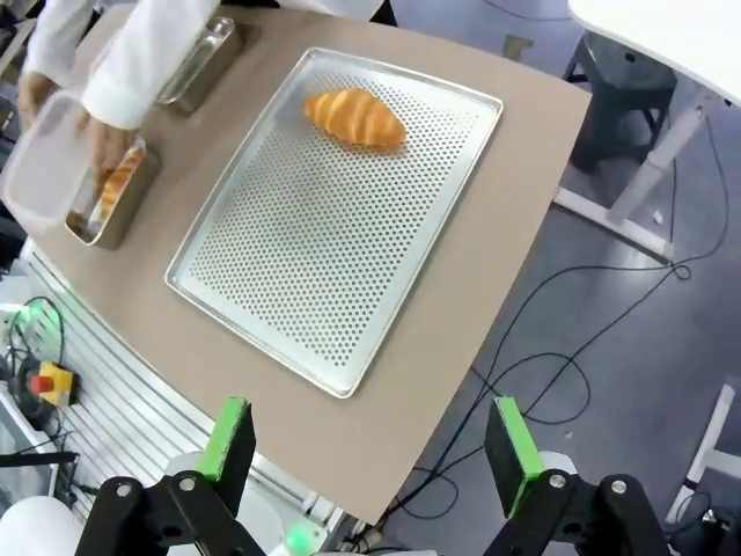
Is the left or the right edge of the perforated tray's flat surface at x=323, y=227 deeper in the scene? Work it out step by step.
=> Normal (right, down, forward): [-0.23, -0.23, -0.95]
Result: left
